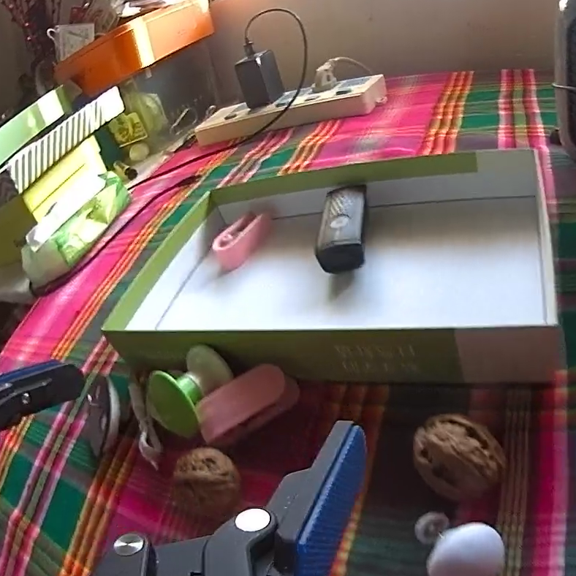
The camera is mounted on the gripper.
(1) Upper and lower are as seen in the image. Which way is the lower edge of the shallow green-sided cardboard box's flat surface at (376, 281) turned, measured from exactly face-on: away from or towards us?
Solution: Towards
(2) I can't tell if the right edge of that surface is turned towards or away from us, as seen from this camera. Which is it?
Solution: Towards
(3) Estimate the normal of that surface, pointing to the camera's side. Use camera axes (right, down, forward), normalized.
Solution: x=-0.38, y=-0.71, z=-0.59
